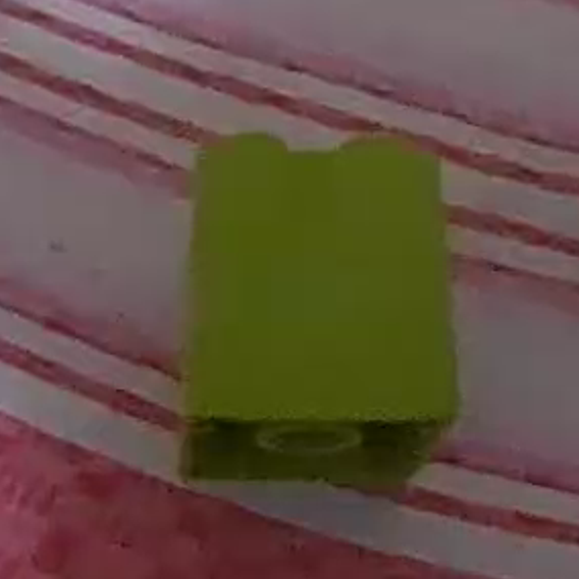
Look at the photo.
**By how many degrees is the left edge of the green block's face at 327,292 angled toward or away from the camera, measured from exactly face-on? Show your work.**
Normal (right, down, forward): (0.07, -0.38, -0.92)
Result: 5 degrees toward

